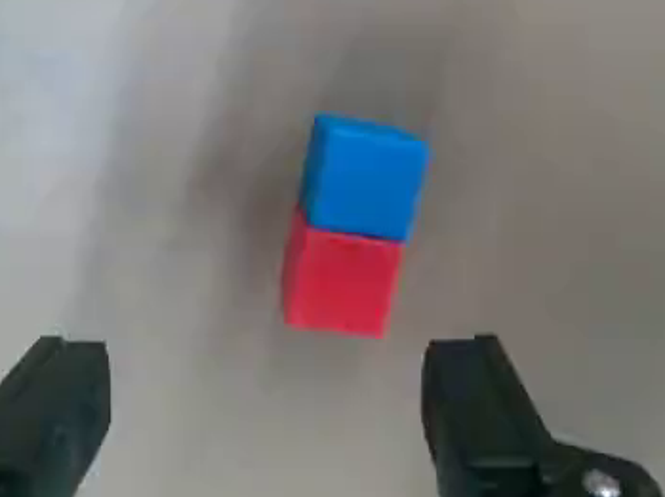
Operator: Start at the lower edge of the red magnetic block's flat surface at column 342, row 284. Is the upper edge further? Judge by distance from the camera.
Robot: No.
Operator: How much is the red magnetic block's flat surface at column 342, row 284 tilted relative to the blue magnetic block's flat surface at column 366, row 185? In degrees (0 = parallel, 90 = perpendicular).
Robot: 5°.
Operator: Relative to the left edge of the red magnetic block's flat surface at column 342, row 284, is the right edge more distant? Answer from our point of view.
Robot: Yes.
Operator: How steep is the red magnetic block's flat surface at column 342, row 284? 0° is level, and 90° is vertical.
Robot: 2°.
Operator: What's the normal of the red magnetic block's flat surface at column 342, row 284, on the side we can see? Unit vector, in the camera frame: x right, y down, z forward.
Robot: (0.14, 0.29, -0.95)
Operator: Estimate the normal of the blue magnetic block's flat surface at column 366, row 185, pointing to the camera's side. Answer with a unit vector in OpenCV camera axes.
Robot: (0.19, 0.21, -0.96)
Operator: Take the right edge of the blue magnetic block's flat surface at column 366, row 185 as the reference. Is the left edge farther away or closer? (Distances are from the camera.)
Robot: Closer.
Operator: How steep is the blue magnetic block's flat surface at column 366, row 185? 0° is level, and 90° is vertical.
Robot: 6°.
